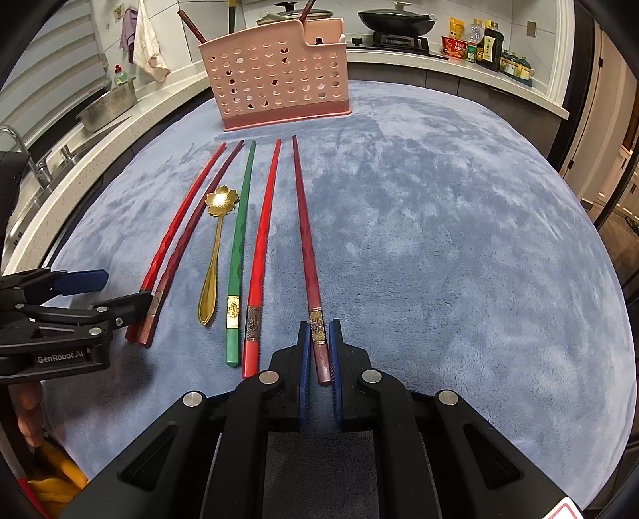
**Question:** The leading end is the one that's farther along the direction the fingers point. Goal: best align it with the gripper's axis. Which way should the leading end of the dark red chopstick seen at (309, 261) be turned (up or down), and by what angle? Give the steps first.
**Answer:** Ends: upper (294, 136); lower (326, 386)
Axis, lower to upper (right, down, forward): [-0.13, -0.79, 0.61]
Fingers: [0.00, -0.22, 0.98]
Result: Turn it down by 40 degrees

